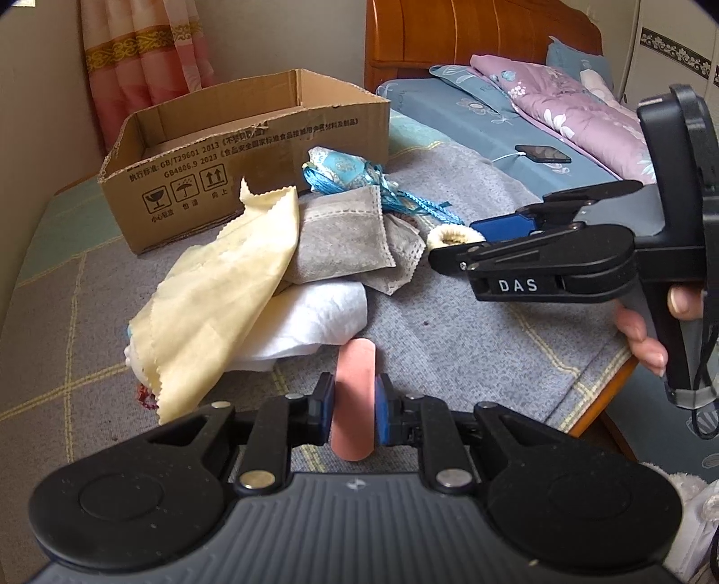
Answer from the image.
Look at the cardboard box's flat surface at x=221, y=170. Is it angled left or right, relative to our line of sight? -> right
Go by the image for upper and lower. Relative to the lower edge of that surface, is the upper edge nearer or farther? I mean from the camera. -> nearer
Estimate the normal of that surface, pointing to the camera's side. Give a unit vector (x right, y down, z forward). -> x=0.50, y=0.66, z=-0.56
